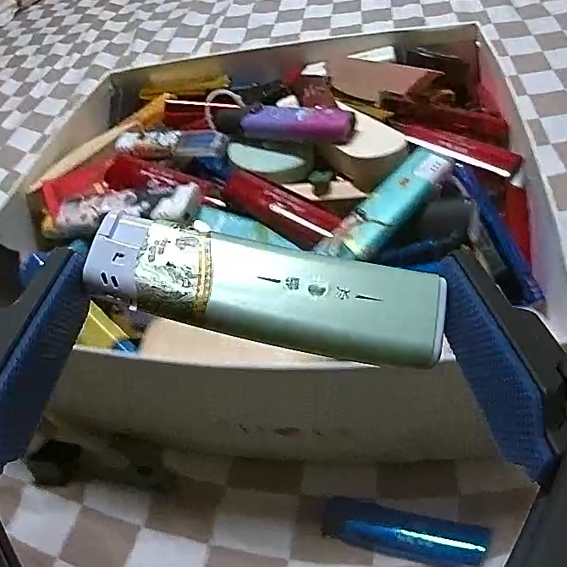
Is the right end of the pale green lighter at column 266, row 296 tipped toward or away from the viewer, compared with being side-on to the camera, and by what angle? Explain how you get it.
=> Ends: right column 446, row 331; left column 89, row 246
Axis, left to right (right, down, forward): [0.97, 0.23, -0.08]
Result: 7° toward
